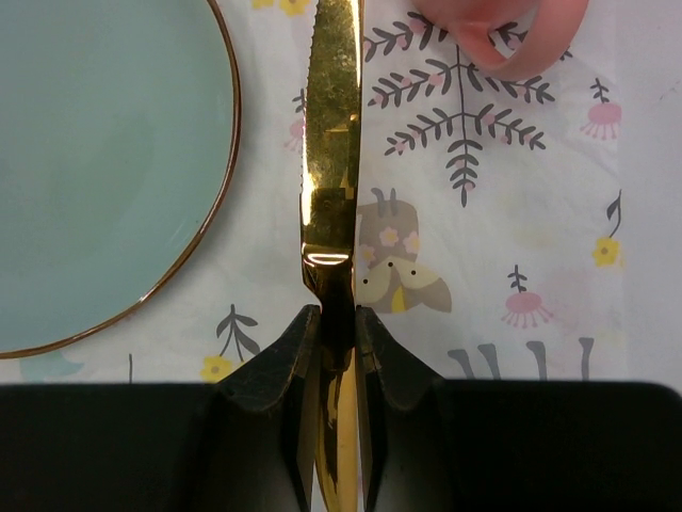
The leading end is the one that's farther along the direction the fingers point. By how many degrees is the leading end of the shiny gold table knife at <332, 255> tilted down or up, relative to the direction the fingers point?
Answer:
47 degrees up
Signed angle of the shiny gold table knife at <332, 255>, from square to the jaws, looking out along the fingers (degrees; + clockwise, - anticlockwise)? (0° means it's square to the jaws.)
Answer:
-1
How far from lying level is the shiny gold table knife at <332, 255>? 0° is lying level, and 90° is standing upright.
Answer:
6 degrees
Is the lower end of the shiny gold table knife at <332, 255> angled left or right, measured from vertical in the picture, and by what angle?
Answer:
1 degree right
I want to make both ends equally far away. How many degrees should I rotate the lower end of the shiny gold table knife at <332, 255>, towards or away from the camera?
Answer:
turn it 8 degrees towards the camera
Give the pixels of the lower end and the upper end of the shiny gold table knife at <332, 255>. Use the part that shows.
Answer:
<337, 511> and <328, 0>
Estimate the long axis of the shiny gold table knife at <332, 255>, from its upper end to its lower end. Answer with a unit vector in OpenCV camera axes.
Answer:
[0.01, 0.99, 0.10]
